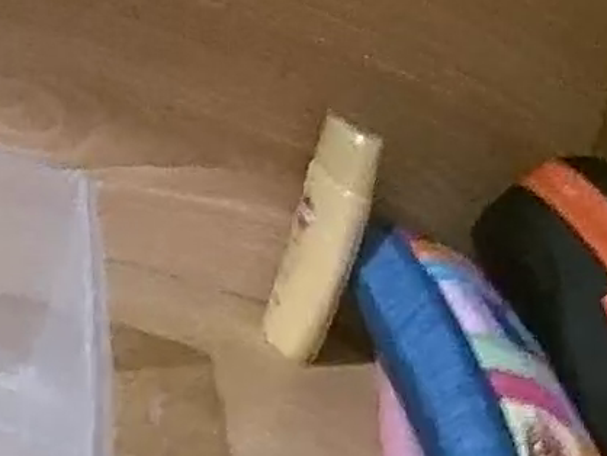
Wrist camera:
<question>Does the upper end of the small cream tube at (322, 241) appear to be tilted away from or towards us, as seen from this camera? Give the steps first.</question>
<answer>Ends: upper (354, 122); lower (282, 358)
Axis, lower to upper (right, down, forward): x=0.33, y=-0.89, z=-0.30
Result: Towards</answer>
